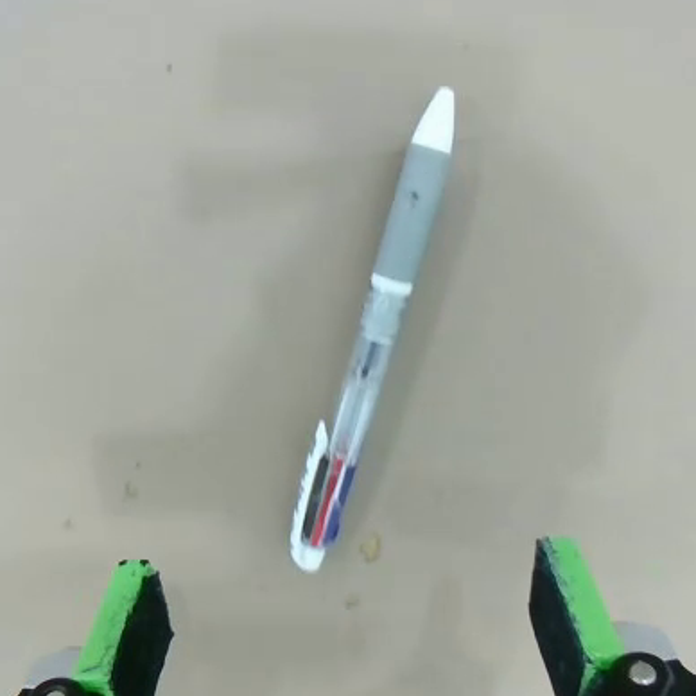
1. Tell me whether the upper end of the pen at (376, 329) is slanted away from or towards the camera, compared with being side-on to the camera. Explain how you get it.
Ends: upper (449, 88); lower (302, 569)
Axis, lower to upper (right, down, forward): (0.27, -0.93, -0.25)
Result: Towards.
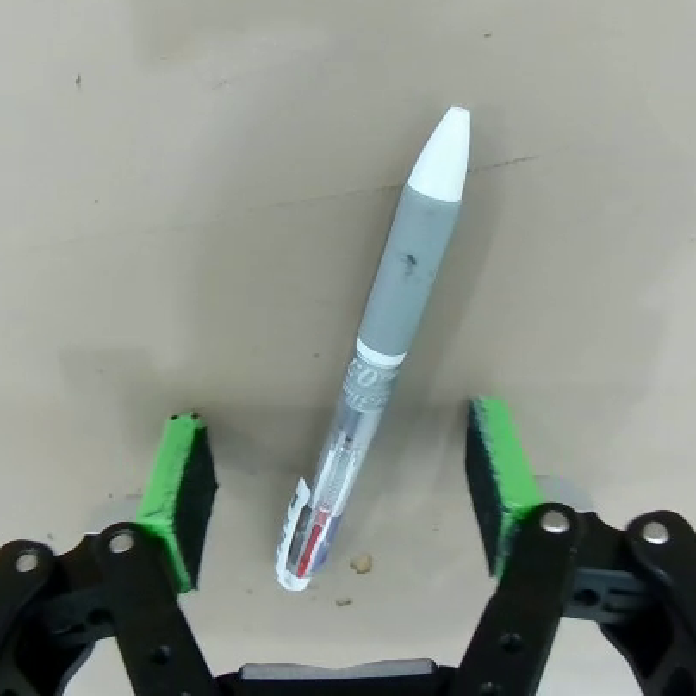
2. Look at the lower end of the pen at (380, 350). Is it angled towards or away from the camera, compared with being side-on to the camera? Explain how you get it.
Ends: lower (288, 589); upper (464, 108)
Axis, upper to lower (right, down, forward): (-0.26, 0.79, 0.55)
Result: Away.
